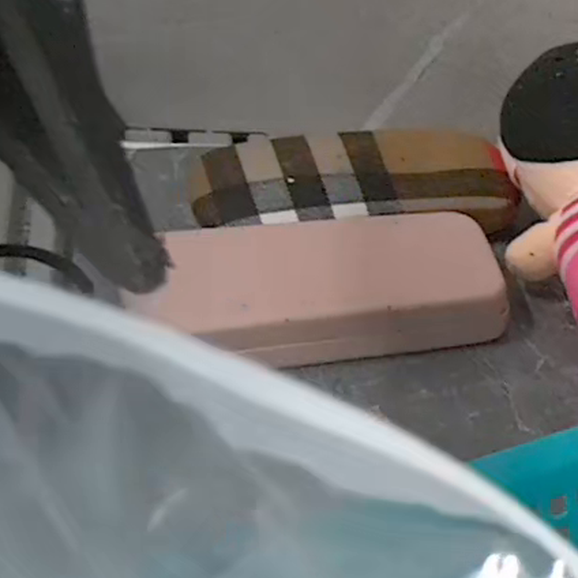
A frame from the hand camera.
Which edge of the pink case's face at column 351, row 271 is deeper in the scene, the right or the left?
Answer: left
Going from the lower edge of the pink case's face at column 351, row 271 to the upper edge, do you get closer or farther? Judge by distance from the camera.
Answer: farther
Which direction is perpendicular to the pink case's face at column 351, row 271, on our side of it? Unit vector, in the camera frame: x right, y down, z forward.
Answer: x=-0.15, y=-0.75, z=-0.64
